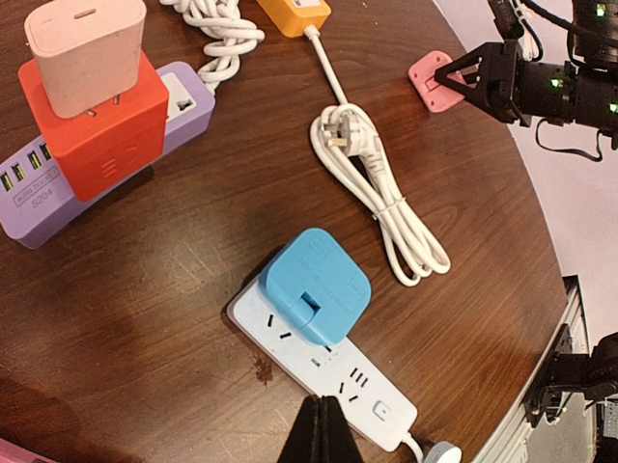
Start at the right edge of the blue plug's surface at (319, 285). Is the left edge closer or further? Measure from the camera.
closer
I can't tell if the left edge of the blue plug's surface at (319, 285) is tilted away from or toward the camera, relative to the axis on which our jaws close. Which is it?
toward
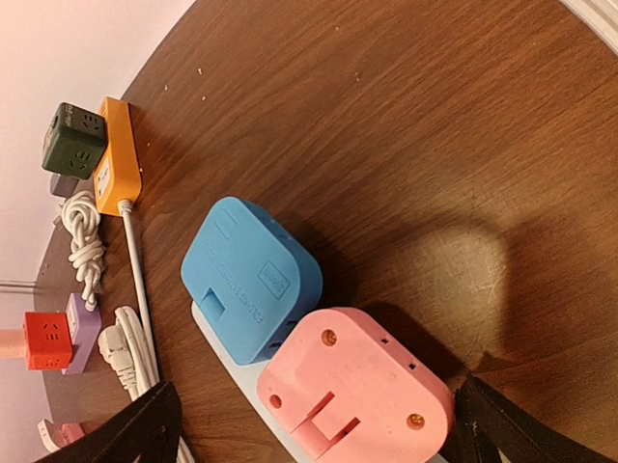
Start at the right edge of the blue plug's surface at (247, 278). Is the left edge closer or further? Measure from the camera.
further
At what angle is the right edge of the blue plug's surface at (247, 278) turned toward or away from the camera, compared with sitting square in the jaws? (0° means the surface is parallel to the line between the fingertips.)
toward by 32°
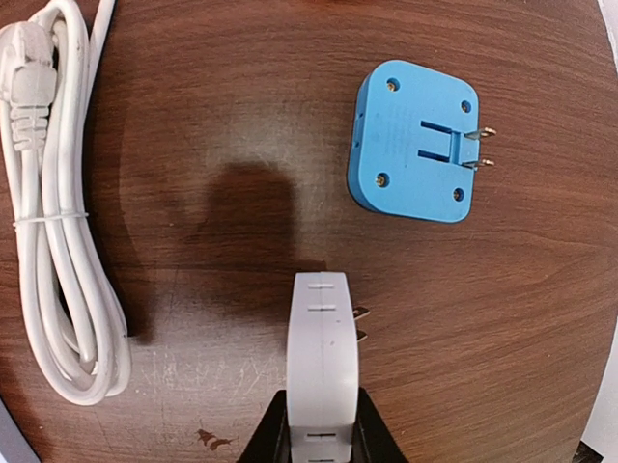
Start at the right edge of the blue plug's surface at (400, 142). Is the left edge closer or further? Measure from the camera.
closer
